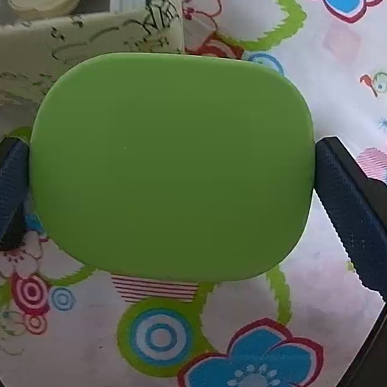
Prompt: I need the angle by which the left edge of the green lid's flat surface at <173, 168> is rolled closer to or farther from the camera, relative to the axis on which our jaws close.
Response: Farther by 2°

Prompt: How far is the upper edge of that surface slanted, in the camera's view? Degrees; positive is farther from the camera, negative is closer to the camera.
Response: -7

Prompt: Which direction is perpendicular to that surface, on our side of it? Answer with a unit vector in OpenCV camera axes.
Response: [0.02, 0.18, -0.98]

